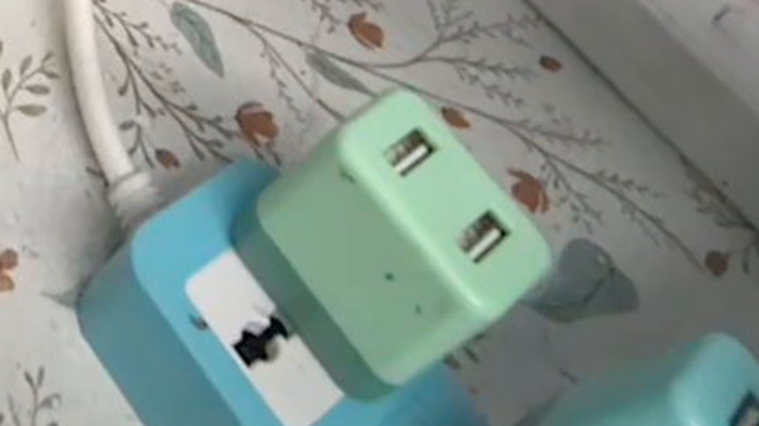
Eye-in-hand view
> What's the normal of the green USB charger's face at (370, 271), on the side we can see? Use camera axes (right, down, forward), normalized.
[-0.52, 0.46, -0.72]
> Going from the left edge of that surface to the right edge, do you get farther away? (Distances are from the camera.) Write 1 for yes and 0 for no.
0
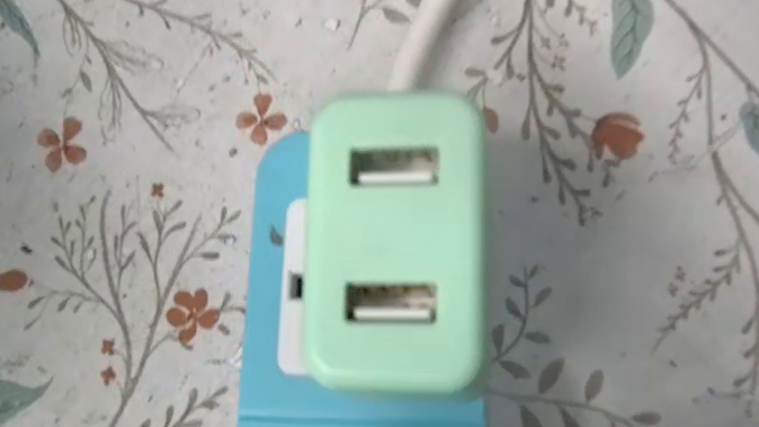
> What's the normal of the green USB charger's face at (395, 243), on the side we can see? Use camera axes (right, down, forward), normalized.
[-0.14, -0.23, -0.96]
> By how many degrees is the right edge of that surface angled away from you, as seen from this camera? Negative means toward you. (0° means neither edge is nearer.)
-7
